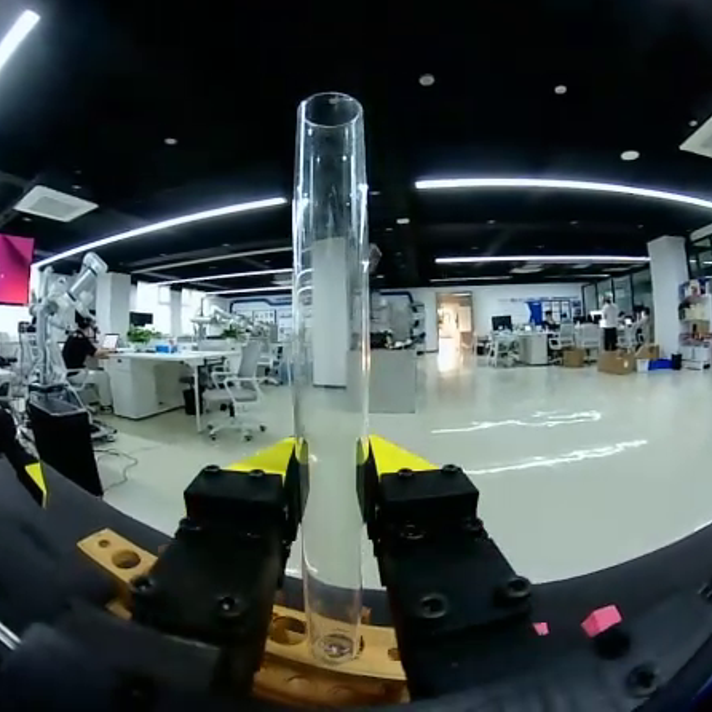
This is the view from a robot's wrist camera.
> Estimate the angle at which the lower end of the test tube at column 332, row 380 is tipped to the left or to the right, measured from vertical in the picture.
0°.
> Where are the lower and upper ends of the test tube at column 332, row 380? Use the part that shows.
column 334, row 661 and column 335, row 93
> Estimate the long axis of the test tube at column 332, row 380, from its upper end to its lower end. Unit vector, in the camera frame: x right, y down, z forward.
x=0.00, y=1.00, z=0.04
